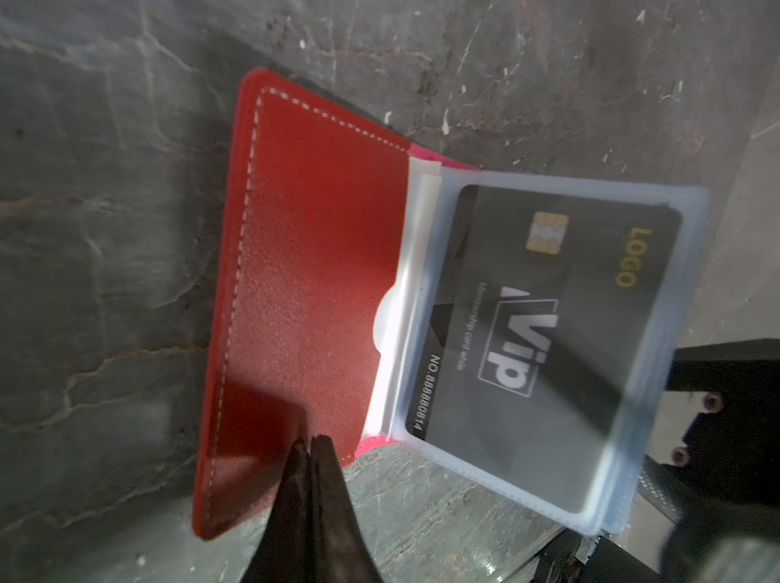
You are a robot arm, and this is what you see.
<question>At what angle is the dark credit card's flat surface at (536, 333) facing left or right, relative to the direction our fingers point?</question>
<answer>Left by 32 deg</answer>
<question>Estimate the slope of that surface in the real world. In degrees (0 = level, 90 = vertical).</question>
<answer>62 deg</answer>
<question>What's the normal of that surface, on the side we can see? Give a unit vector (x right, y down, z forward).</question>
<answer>x=-0.27, y=0.07, z=-0.96</answer>
